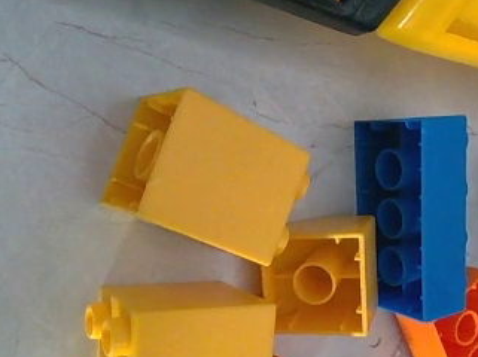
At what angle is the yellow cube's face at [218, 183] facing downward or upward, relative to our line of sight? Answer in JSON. {"direction": "down", "degrees": 3}
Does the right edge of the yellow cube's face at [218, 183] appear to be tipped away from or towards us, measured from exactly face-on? Away.
